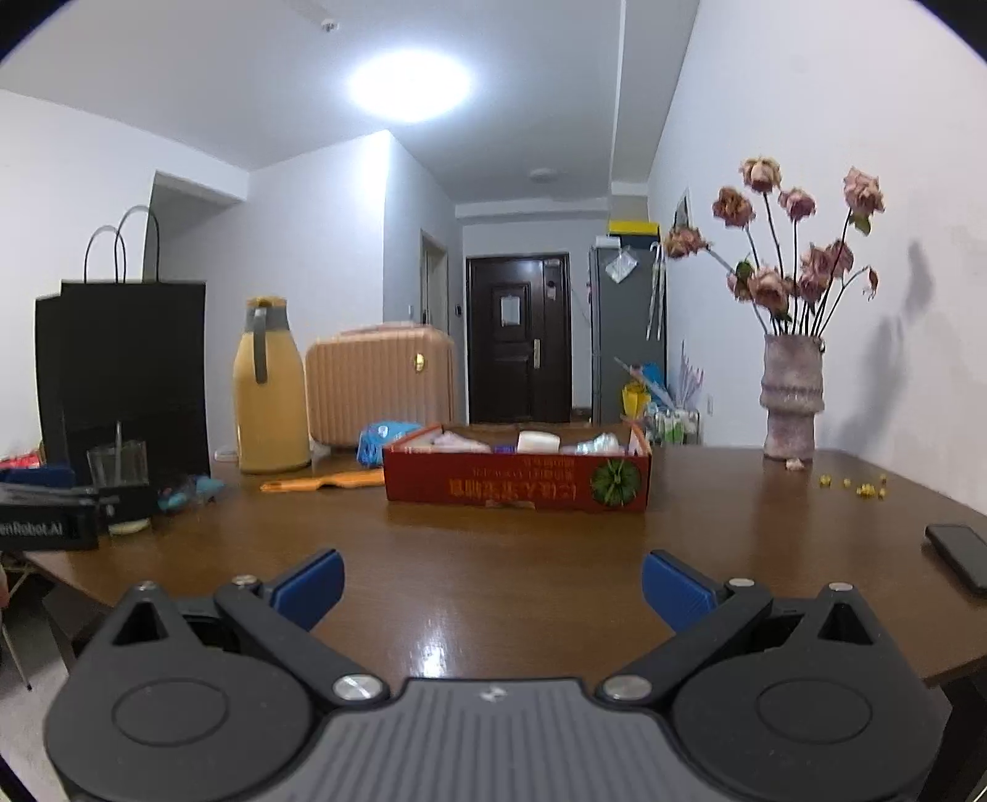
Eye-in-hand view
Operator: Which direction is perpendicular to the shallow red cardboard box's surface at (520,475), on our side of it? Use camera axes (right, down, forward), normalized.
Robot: (-0.22, 0.14, -0.97)
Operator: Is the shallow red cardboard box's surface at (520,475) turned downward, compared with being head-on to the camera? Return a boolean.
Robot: true
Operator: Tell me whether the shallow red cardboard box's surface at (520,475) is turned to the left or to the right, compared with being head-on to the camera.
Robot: to the left
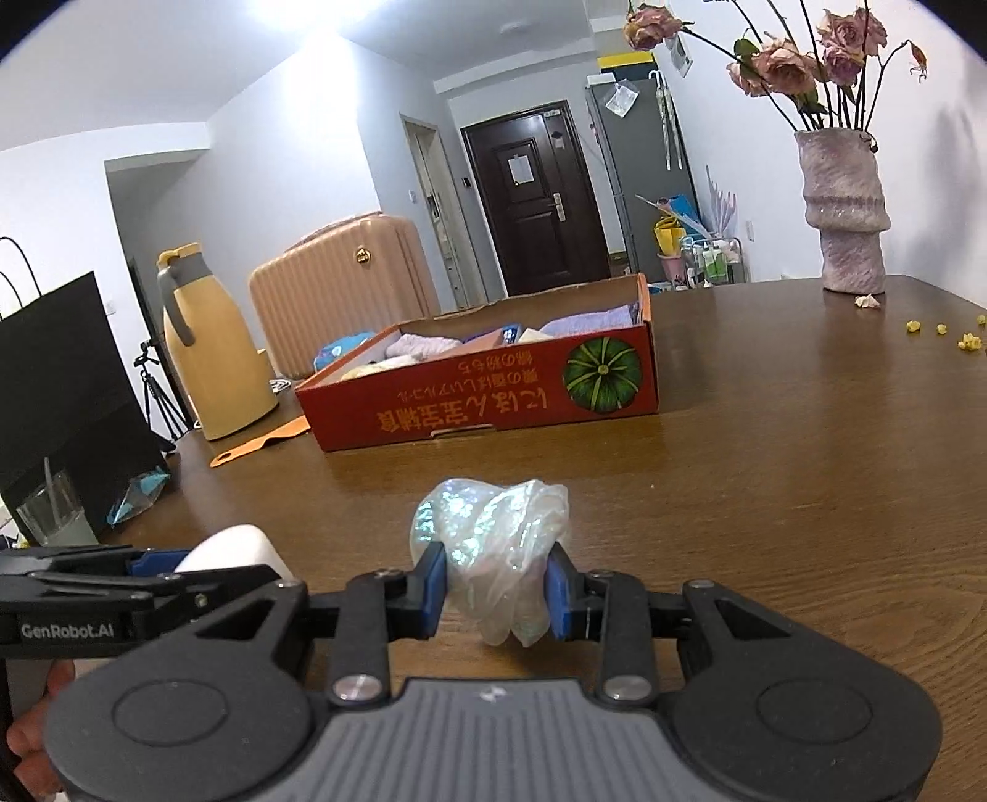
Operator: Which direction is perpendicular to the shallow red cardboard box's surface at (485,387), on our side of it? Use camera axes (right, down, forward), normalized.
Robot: (-0.26, 0.46, -0.85)
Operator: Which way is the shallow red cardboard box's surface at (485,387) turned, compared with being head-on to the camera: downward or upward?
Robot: downward
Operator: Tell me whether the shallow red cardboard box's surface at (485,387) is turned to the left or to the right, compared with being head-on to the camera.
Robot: to the left
